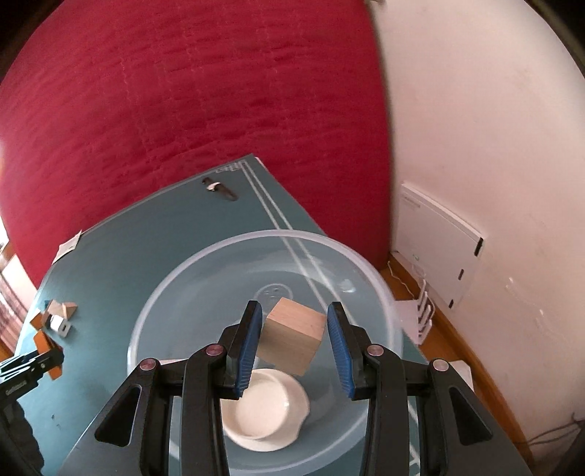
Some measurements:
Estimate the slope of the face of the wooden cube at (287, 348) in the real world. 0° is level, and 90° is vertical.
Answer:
56 deg
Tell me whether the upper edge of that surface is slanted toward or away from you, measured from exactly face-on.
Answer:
toward
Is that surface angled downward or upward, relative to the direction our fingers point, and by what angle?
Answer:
6 deg up
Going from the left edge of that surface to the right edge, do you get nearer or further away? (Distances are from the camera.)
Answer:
nearer
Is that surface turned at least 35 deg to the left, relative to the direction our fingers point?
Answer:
nope
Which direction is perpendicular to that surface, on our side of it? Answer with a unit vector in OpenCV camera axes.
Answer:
[-0.32, 0.10, -0.94]
